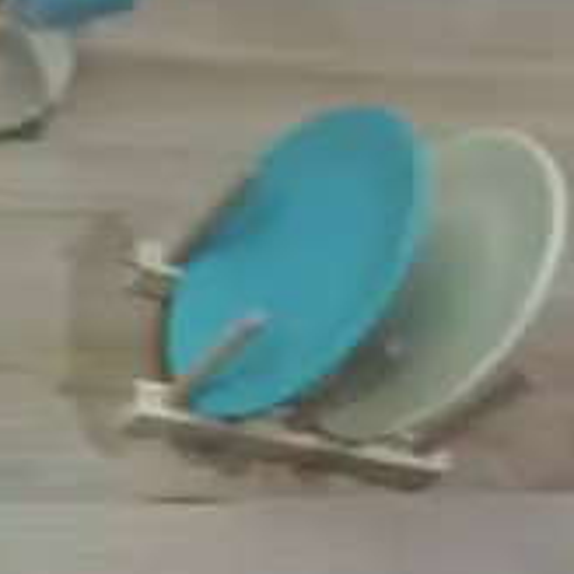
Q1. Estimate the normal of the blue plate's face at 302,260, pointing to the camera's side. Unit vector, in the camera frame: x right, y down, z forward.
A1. (-0.71, -0.38, -0.59)

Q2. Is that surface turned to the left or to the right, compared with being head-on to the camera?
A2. left

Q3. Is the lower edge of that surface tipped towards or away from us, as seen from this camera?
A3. towards

